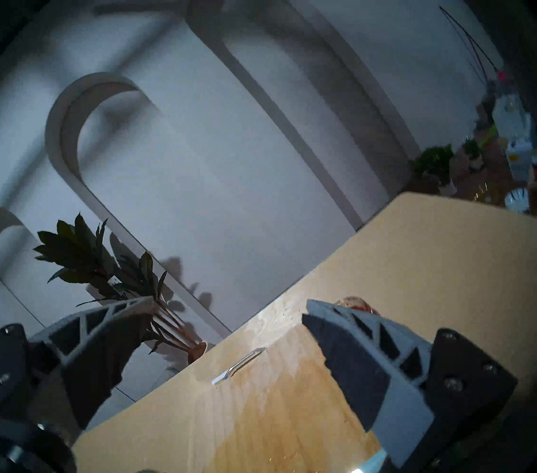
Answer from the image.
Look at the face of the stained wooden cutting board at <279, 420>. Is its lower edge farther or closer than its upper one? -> closer
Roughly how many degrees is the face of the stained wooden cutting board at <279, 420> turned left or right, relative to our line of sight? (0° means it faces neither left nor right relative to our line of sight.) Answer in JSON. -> {"direction": "left", "degrees": 37}
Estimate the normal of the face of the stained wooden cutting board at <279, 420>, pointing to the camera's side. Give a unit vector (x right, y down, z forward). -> [-0.62, -0.72, -0.32]
